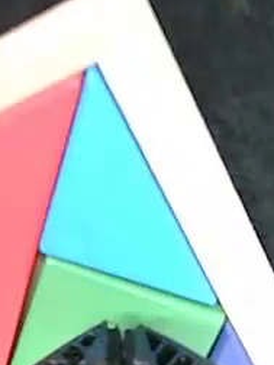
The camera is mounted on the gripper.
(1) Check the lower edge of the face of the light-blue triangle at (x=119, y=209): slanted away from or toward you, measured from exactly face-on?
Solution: away
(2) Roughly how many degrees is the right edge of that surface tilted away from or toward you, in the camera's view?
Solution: toward by 4 degrees
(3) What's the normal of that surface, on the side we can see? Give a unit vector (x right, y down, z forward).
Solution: x=-0.04, y=0.37, z=-0.93
